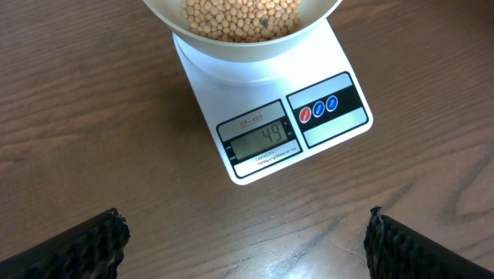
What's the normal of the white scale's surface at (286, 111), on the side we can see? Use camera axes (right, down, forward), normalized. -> [0.04, -0.06, -1.00]
